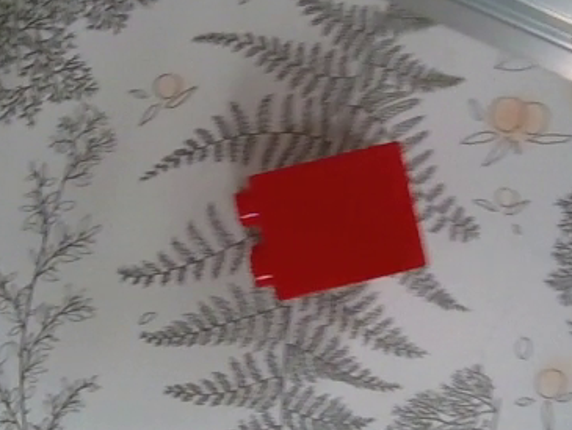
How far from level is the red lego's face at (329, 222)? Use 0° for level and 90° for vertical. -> 4°.
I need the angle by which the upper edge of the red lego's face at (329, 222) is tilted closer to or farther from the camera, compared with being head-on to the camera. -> 6° closer to the camera.
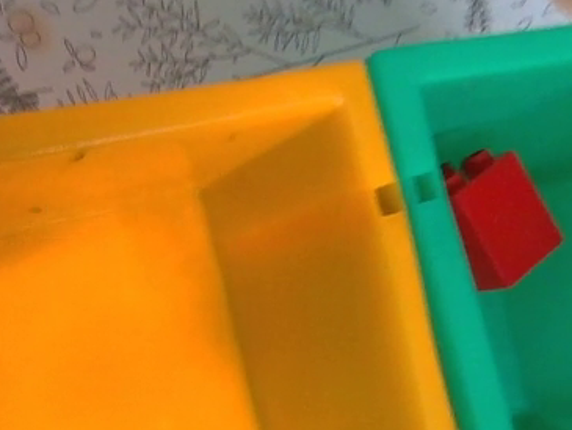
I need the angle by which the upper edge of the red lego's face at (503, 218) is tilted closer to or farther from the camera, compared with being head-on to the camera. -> 11° farther from the camera.
